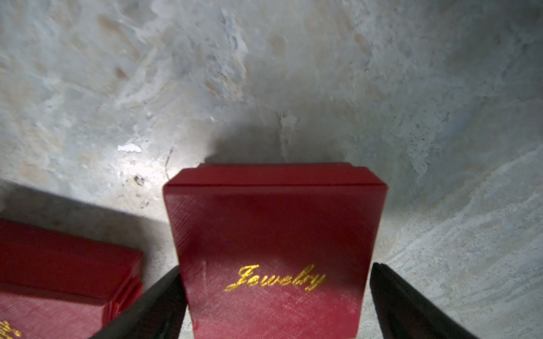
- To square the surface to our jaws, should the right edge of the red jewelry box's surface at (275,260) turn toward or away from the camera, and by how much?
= Turn it toward the camera by 3°.
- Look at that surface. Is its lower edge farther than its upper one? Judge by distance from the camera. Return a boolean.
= True
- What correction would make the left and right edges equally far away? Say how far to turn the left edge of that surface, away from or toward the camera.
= Turn it away from the camera by 3°.
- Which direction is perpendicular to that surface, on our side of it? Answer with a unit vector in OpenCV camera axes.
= (0.01, 0.35, -0.94)
